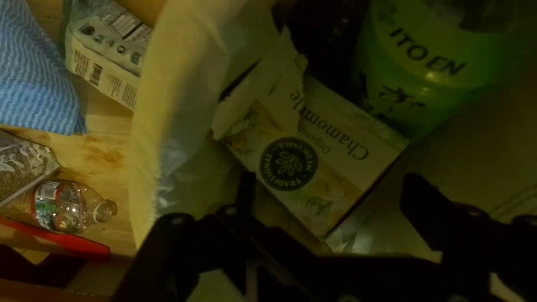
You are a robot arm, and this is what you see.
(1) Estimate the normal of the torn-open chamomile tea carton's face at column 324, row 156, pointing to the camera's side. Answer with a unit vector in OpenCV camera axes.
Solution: [-0.26, -0.35, -0.90]
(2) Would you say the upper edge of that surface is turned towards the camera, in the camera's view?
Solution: nope
